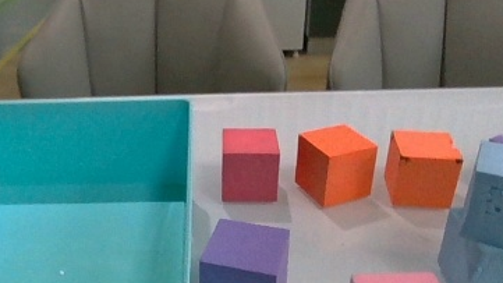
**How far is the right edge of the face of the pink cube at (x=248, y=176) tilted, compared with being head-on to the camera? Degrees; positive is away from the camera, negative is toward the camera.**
4

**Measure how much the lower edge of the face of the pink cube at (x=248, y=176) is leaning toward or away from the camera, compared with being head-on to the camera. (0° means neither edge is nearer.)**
32 deg away from the camera.

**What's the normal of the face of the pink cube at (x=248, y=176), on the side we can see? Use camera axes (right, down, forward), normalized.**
x=0.06, y=0.48, z=-0.88

